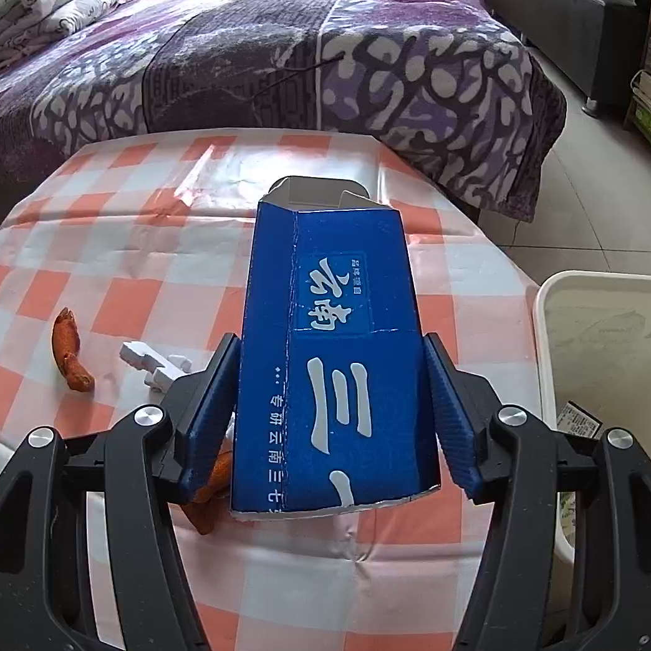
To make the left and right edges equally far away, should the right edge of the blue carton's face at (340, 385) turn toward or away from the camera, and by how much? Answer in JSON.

{"turn": "toward", "degrees": 6}

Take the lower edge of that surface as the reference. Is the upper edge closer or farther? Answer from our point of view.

Farther.

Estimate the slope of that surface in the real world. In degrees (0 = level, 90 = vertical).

9°.

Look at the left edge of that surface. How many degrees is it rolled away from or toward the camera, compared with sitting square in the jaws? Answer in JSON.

{"direction": "toward", "degrees": 4}

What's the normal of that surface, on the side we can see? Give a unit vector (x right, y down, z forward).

(0.06, -0.45, -0.89)

